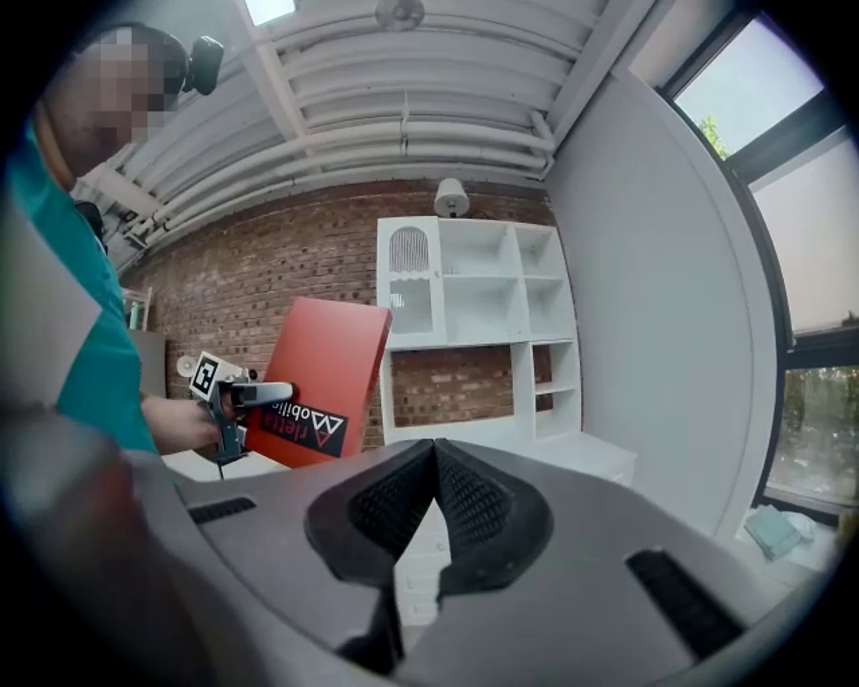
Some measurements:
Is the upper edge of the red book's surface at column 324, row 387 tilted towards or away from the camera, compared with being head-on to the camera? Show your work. Normal (right, down, forward): (0.01, -0.36, -0.93)
Result: Away.
